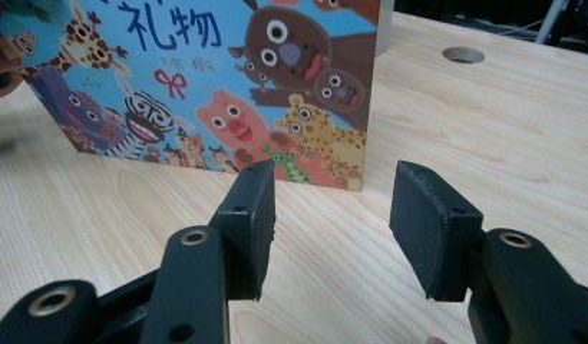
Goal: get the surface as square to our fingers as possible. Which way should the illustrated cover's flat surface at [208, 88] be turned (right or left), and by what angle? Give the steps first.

Normal (right, down, forward): [-0.27, 0.67, -0.69]
Fingers: [0.02, -0.31, 0.95]
Result: Turn it right by 16 degrees

